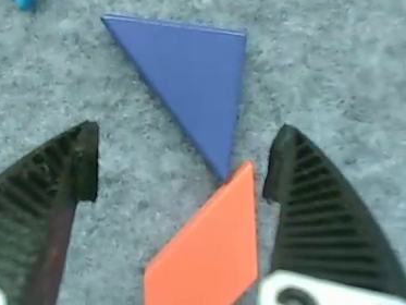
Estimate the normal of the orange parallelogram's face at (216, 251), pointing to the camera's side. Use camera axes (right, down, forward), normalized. [0.03, 0.13, -0.99]
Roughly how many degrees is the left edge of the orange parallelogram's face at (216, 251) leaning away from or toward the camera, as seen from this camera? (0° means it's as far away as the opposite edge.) toward by 3°
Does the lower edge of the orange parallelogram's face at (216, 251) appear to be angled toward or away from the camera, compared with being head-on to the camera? away
